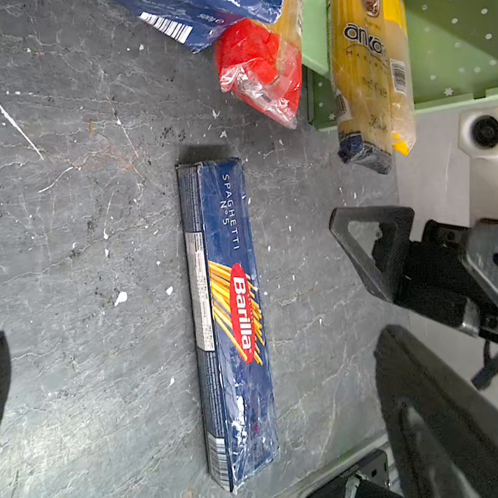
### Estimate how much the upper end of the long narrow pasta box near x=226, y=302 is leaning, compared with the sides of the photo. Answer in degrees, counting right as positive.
-7

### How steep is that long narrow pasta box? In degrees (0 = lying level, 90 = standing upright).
0°

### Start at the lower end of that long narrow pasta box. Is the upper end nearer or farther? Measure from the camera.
Nearer

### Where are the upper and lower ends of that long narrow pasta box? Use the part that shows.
x=209, y=161 and x=248, y=489

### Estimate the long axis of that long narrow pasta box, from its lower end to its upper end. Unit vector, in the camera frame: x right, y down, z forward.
x=-0.12, y=-0.98, z=-0.16

